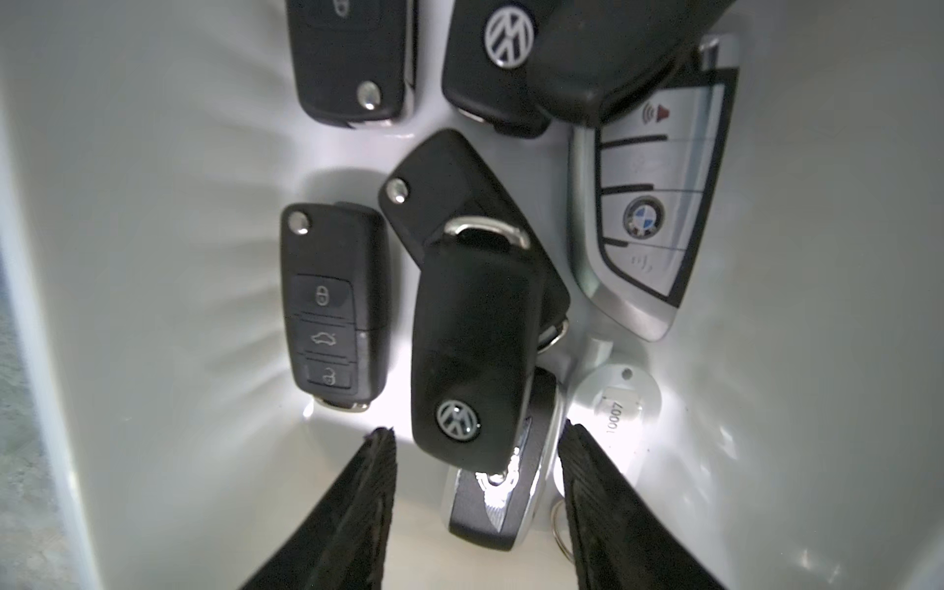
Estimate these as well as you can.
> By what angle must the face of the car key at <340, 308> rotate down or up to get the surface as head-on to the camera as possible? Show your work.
Normal (right, down, forward): x=-0.05, y=0.25, z=-0.97
Result: Turn it up by 18°
